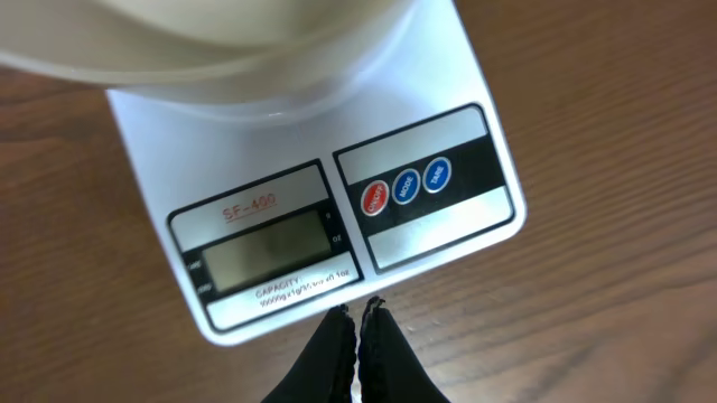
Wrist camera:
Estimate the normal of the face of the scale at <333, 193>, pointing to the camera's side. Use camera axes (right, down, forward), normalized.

(0.07, 0.04, -1.00)

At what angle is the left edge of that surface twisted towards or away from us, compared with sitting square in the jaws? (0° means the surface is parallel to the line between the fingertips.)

Towards by 5°.

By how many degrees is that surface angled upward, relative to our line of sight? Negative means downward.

-1

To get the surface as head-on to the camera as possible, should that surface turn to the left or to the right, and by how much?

0°.

